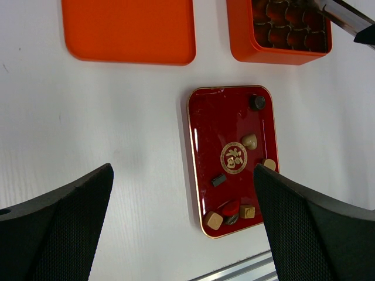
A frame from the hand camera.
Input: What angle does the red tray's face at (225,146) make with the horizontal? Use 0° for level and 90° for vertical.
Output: 0 degrees
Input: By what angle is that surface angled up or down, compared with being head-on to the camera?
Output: 0 degrees
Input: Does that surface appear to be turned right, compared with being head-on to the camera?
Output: yes
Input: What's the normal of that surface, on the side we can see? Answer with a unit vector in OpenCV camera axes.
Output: [0.39, -0.01, -0.92]
